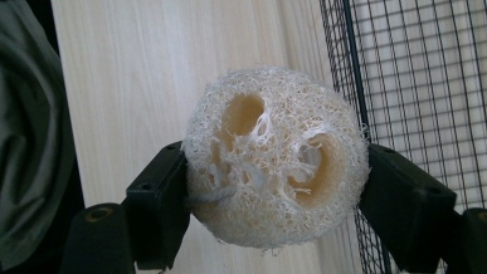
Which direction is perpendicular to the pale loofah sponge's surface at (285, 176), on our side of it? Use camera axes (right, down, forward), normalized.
x=-0.04, y=-0.11, z=-0.99
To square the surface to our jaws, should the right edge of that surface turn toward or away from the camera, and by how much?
Turn it away from the camera by 2°
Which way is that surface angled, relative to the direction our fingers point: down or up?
Up
